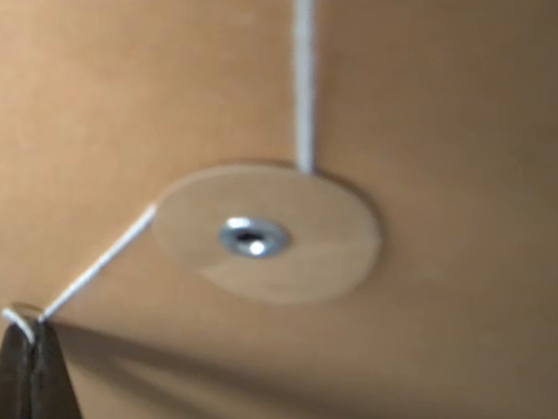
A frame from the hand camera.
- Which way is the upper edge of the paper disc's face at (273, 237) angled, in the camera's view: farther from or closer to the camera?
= Closer
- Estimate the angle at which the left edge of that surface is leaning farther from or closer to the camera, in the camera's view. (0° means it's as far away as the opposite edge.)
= 5° closer
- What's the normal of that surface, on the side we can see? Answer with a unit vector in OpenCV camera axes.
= [0.08, 0.75, -0.65]
